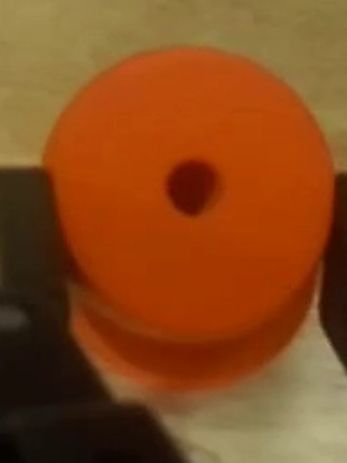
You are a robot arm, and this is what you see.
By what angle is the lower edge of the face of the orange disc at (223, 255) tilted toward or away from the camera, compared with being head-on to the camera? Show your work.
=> Normal (right, down, forward): [0.05, -0.07, -1.00]
Result: Toward the camera by 3°.
